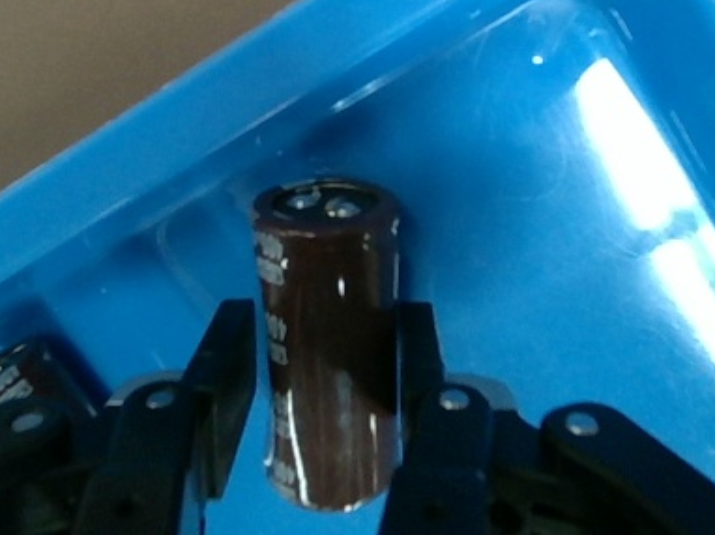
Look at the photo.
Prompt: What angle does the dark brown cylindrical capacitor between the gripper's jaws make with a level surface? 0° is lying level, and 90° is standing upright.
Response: 2°

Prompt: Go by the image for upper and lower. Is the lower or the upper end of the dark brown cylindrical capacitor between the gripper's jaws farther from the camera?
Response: the lower end

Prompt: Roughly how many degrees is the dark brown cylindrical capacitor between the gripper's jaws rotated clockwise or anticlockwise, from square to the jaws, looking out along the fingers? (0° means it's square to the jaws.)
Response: anticlockwise by 1°

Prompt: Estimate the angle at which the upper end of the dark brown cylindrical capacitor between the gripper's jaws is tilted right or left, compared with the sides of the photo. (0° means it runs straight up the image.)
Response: left by 3°

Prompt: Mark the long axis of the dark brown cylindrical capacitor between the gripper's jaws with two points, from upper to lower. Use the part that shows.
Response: <322, 180> and <337, 510>

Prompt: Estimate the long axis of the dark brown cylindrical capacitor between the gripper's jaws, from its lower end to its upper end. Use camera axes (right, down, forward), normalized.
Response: (-0.04, -0.92, -0.39)

